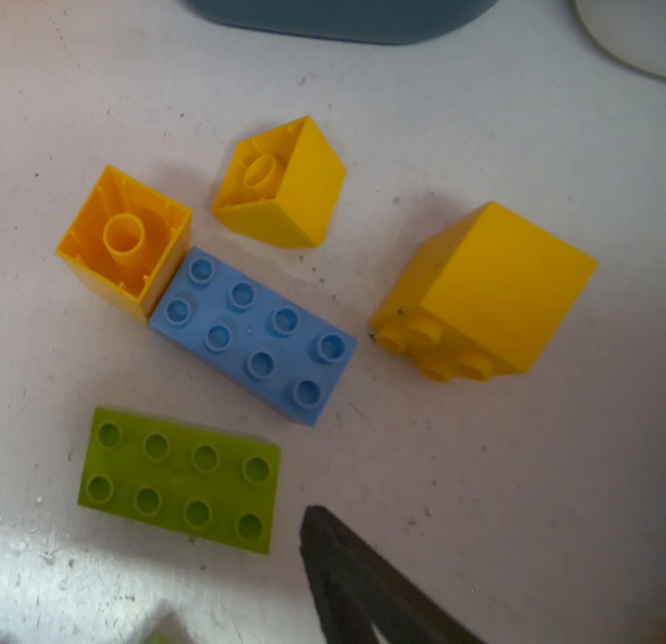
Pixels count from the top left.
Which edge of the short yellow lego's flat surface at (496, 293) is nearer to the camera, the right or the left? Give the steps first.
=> Normal (right, down, forward): (0.34, -0.16, -0.92)
Result: the left edge
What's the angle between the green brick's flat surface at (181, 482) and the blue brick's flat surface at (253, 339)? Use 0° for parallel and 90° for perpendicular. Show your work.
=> Normal (right, down, forward): (0.37, -0.17, -0.91)
Other normal: (0.36, -0.17, -0.92)
Result: 1°
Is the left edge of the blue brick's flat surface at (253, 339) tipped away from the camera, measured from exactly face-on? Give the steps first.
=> Normal (right, down, forward): (0.36, -0.17, -0.92)
Result: no
